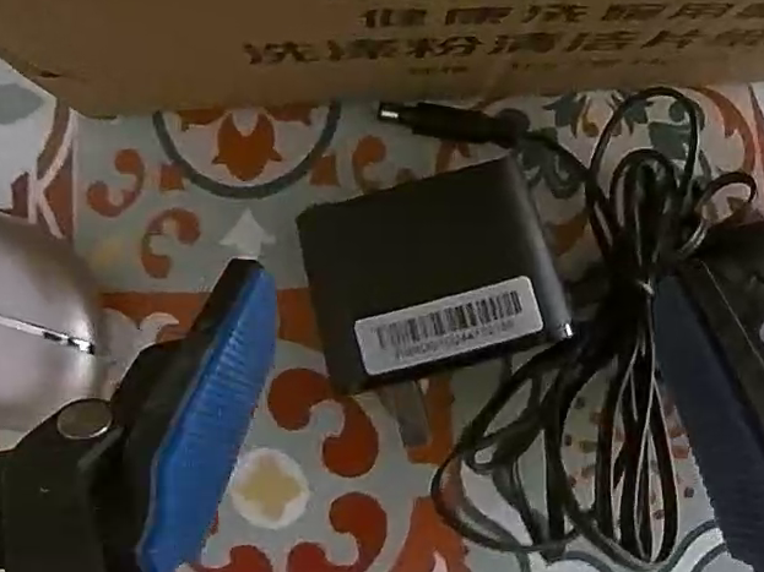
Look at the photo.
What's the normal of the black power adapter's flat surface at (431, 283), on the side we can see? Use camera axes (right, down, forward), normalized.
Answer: x=-0.14, y=-0.10, z=-0.98
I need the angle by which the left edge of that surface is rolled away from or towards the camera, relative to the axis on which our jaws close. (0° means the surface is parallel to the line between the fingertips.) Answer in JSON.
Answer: {"direction": "away", "degrees": 3}
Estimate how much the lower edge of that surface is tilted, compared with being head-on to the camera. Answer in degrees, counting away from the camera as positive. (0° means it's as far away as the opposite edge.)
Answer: -6
